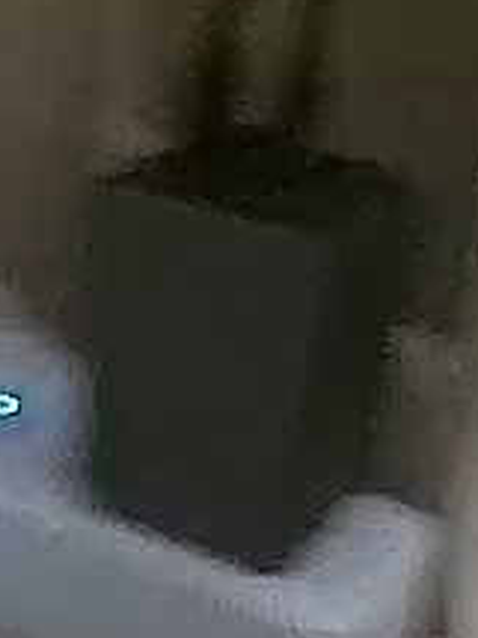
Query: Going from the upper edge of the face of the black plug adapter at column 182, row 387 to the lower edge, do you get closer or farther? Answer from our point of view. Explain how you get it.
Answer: Normal (right, down, forward): (-0.41, 0.38, -0.83)
Result: Farther
